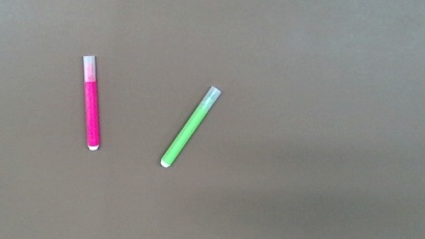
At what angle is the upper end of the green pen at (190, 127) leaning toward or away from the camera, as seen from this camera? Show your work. Ends: upper (217, 88); lower (163, 166)
Axis, lower to upper (right, down, forward): (0.57, -0.82, -0.01)
Result: 4 deg toward
